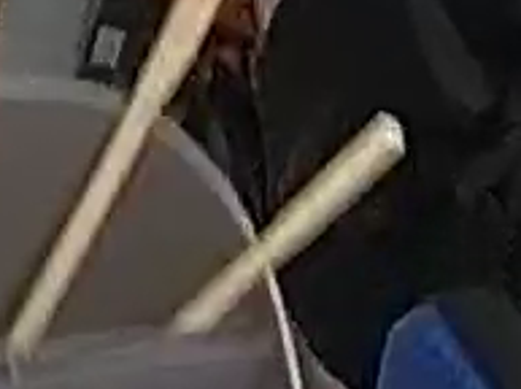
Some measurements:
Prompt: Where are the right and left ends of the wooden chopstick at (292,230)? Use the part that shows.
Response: (401,126) and (180,332)

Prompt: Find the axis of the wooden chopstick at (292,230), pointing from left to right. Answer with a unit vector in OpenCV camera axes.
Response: x=0.69, y=-0.65, z=-0.31

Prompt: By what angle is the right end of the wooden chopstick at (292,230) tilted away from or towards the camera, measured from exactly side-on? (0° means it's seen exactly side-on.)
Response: Towards by 18 degrees

